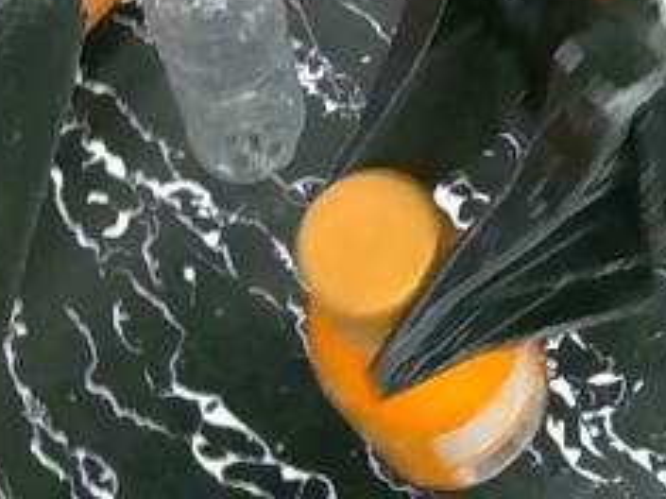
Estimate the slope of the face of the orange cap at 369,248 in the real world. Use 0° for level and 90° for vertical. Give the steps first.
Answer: Normal (right, down, forward): (-0.22, -0.29, -0.93)
Up: (-0.05, -0.41, -0.91)
Result: 12°.
